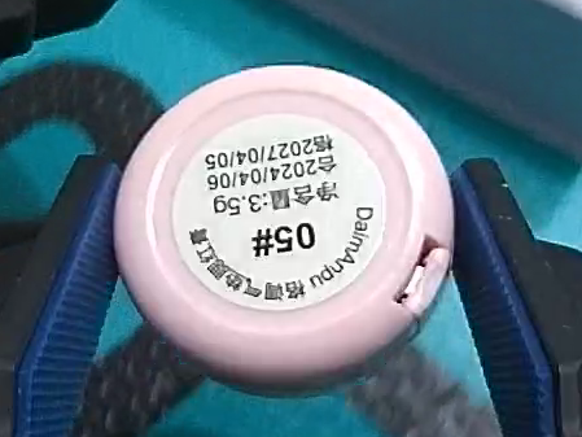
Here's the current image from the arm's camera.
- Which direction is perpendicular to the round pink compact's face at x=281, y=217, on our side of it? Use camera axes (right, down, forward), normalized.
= x=-0.08, y=-0.35, z=-0.93
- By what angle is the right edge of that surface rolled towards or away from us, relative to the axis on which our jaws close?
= towards us by 5 deg
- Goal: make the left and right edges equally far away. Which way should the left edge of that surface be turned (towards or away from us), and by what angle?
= turn it towards us by 6 deg
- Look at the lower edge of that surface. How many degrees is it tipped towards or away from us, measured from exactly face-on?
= towards us by 21 deg
